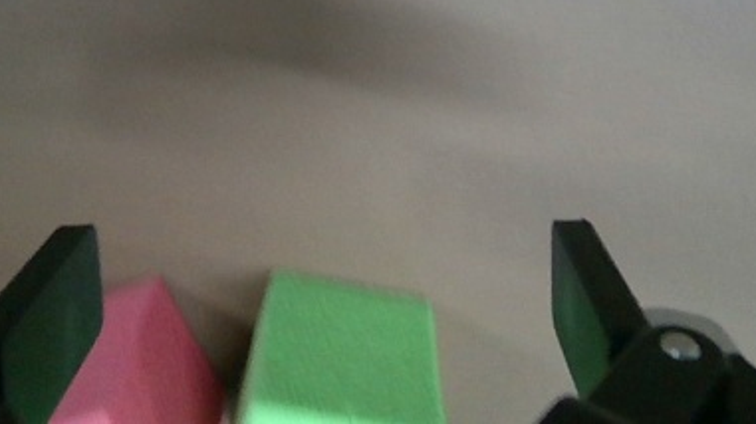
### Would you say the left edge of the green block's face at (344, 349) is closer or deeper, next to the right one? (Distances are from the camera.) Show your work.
Normal (right, down, forward): x=0.21, y=-0.80, z=-0.57
Result: Closer

